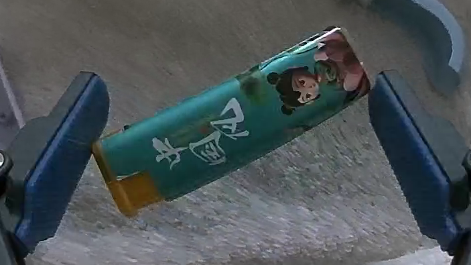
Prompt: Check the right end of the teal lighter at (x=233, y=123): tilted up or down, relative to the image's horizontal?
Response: Up.

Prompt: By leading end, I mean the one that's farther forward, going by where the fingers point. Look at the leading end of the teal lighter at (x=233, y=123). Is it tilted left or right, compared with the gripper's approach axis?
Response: Right.

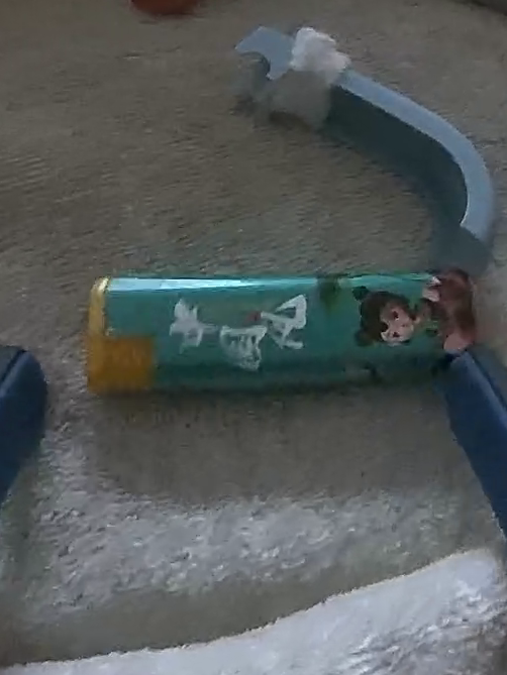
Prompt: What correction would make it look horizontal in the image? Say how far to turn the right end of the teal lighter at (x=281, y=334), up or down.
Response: Turn it down by 2 degrees.

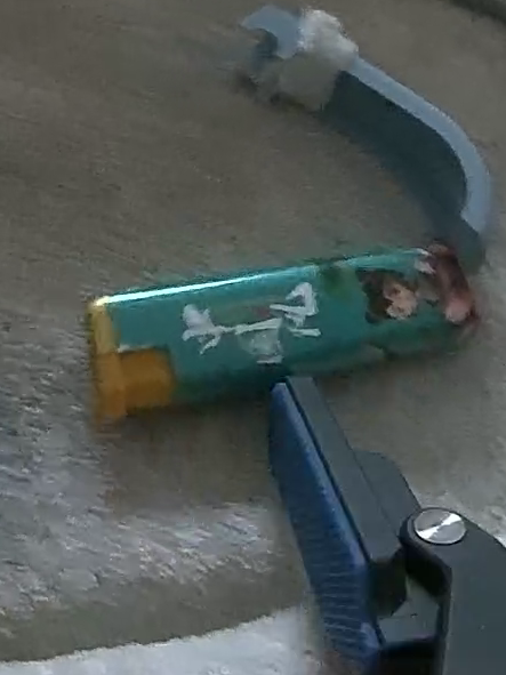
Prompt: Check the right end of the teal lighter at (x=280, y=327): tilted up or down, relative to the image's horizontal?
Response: Up.

